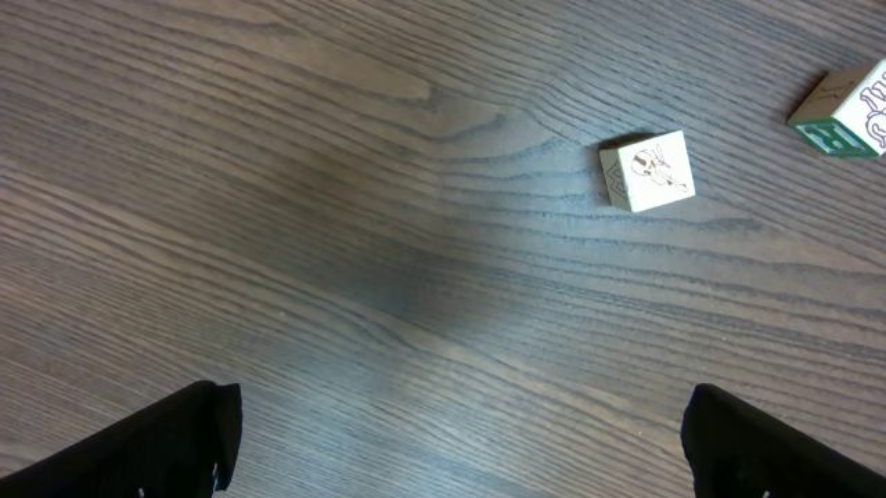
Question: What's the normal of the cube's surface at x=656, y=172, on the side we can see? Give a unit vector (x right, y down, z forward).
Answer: x=-0.05, y=0.20, z=-0.98

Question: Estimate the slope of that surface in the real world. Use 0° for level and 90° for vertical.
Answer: 2 degrees.

